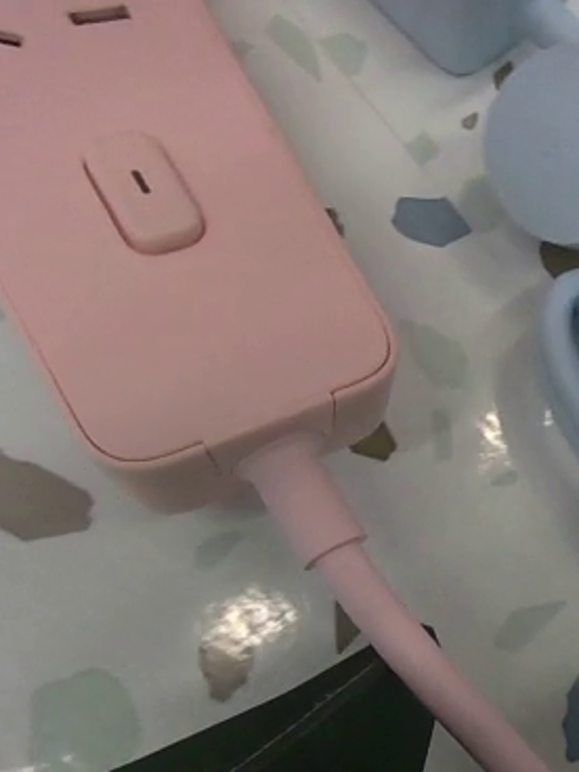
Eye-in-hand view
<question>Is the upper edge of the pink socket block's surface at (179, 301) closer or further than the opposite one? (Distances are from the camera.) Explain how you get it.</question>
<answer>Normal (right, down, forward): x=-0.06, y=-0.38, z=-0.92
Result: further</answer>
